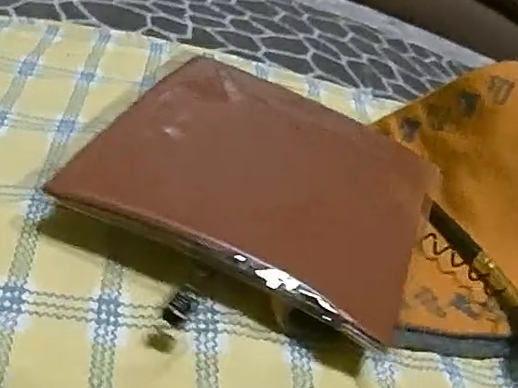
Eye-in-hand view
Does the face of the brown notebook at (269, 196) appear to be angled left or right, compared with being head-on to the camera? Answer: Right
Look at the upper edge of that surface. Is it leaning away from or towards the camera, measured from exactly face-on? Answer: Away
